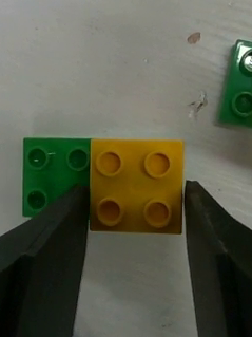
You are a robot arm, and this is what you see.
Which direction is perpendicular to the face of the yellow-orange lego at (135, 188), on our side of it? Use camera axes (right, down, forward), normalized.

x=-0.11, y=0.10, z=-0.99

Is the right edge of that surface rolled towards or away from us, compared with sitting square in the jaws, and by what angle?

3 deg towards us.

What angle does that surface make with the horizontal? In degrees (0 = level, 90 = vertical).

3 deg.

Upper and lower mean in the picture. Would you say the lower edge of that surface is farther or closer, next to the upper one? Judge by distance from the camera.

Farther.

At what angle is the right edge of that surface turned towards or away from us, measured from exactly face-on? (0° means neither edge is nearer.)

5 deg towards us.

